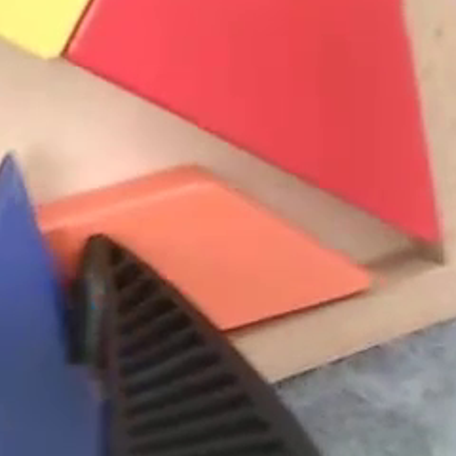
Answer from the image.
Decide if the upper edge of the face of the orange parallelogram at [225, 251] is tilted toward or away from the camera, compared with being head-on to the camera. toward
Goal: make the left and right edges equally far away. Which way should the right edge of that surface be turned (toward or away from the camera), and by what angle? turn it 24° toward the camera
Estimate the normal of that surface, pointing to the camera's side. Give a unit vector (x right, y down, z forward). (0.38, 0.34, -0.86)
